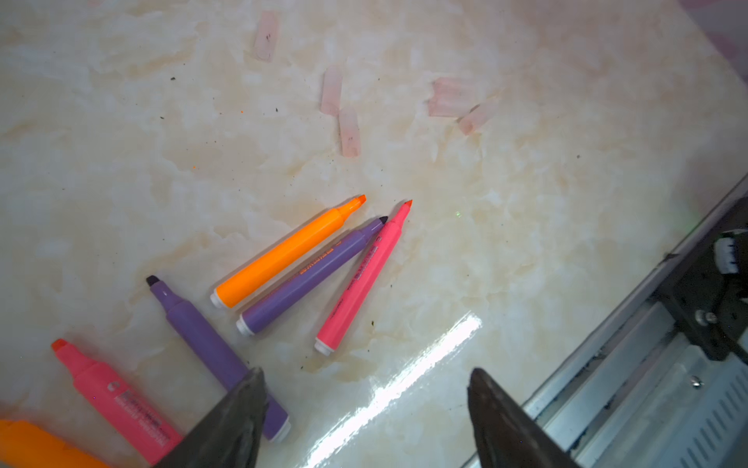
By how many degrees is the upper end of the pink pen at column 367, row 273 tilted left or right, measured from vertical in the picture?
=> 30° right
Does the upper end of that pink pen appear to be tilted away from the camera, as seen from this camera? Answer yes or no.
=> yes
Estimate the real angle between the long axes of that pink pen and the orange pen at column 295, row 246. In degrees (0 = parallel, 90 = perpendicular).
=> 20°
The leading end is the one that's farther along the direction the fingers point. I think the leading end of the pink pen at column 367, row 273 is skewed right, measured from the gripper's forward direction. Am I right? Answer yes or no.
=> yes
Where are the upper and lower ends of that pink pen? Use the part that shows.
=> column 410, row 199 and column 321, row 352
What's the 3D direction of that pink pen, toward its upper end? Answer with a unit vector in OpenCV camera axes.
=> x=0.51, y=-0.79, z=0.34
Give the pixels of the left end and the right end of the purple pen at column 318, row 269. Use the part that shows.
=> column 239, row 331 and column 386, row 216
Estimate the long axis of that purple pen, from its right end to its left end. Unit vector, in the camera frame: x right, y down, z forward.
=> x=-0.76, y=0.56, z=-0.34
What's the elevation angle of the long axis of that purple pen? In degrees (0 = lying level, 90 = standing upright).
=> 1°
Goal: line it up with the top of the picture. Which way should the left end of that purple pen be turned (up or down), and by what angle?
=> turn it 38° up
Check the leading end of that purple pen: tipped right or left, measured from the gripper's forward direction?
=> right
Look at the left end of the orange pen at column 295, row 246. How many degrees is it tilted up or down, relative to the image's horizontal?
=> 35° down
